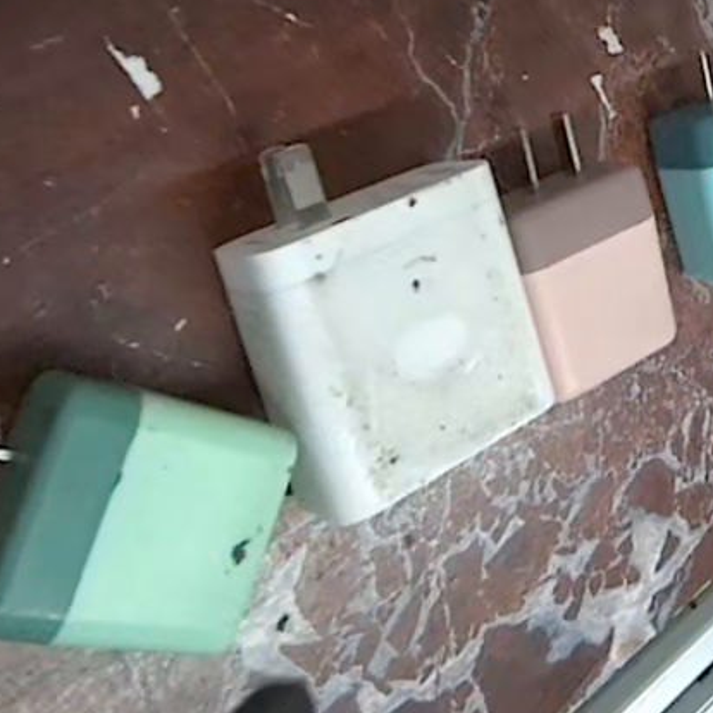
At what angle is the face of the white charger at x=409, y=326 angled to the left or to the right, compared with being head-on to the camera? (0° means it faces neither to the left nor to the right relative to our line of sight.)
26 degrees to the right

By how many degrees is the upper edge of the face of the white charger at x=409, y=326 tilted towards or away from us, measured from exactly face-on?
5 degrees towards us

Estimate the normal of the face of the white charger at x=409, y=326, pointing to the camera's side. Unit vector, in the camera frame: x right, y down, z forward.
(0.40, 0.10, -0.91)

